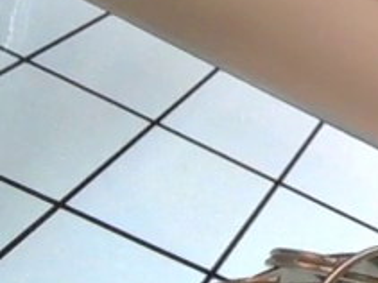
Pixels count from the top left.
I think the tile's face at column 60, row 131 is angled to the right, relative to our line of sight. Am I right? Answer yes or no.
yes
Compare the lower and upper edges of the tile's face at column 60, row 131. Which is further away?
upper
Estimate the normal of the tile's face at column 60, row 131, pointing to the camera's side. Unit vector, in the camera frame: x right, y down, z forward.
(0.25, -0.72, -0.65)
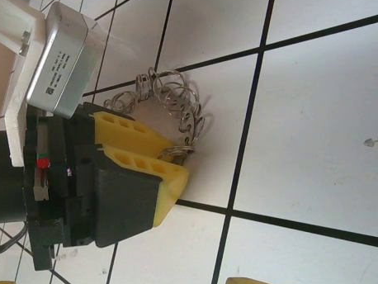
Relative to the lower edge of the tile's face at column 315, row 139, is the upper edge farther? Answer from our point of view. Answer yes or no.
yes
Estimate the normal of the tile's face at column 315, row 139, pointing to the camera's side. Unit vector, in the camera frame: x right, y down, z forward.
(-0.66, -0.28, -0.70)
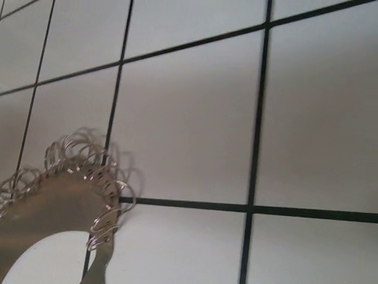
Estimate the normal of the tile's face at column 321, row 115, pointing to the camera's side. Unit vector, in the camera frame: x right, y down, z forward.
(-0.41, -0.33, -0.85)
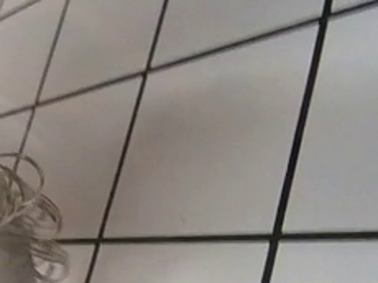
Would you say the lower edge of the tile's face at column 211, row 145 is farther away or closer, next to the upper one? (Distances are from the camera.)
closer
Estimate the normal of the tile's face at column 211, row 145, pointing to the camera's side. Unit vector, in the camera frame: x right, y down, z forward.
(-0.60, -0.45, -0.66)
